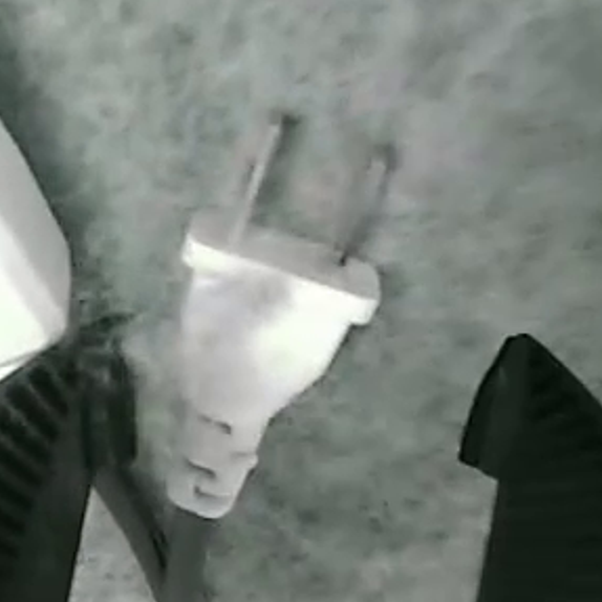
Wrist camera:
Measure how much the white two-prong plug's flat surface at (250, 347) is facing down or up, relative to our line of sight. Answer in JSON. {"direction": "down", "degrees": 28}
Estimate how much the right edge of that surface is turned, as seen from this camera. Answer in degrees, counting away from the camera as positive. -7
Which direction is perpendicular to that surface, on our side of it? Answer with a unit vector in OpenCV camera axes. [-0.07, 0.43, -0.90]
